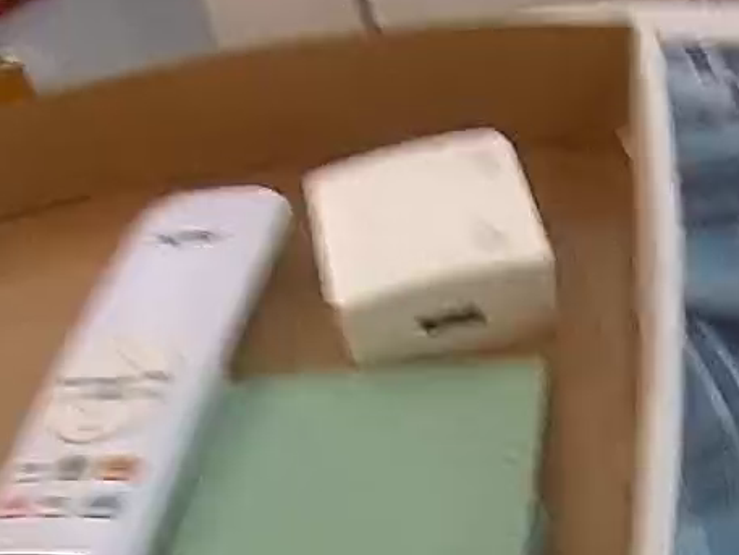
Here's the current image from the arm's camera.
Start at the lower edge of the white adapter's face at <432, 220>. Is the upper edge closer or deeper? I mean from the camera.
deeper
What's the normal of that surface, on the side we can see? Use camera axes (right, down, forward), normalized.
x=-0.24, y=-0.71, z=-0.67
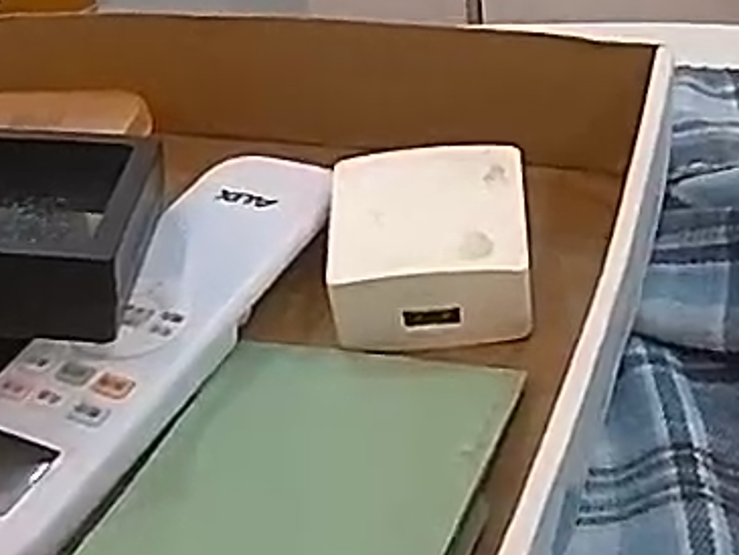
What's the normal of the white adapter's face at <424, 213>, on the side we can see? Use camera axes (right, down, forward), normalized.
x=-0.14, y=-0.76, z=-0.64
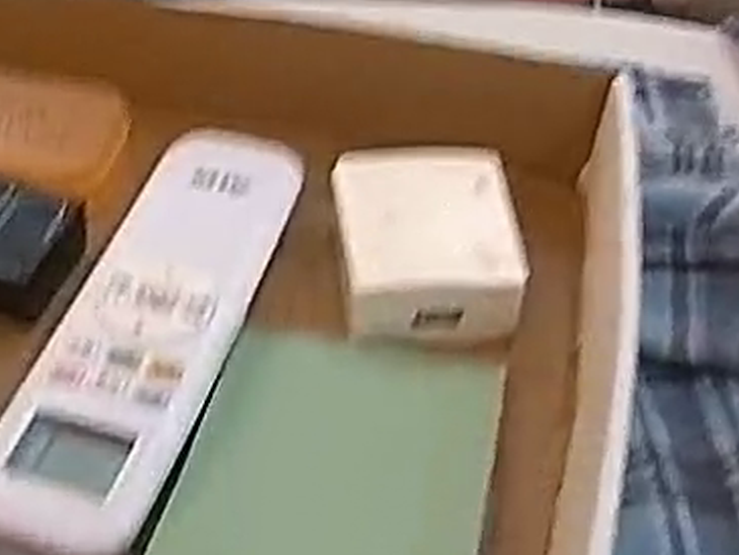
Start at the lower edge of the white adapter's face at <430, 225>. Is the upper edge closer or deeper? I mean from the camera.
deeper
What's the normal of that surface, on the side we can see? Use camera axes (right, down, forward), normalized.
x=0.07, y=-0.69, z=-0.72
